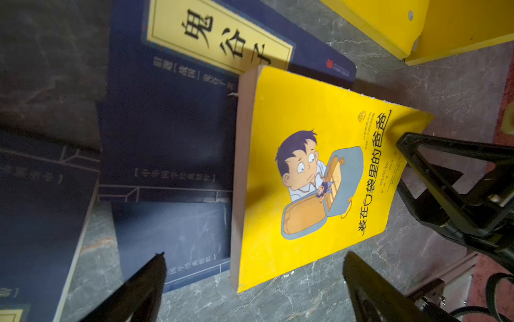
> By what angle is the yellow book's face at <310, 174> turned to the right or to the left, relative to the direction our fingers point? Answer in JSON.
{"direction": "right", "degrees": 27}
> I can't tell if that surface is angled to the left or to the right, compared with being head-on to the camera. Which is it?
right
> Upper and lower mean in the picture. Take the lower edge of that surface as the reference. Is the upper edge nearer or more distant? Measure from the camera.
nearer
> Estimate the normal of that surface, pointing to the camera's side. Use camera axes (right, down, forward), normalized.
(0.47, 0.24, -0.85)
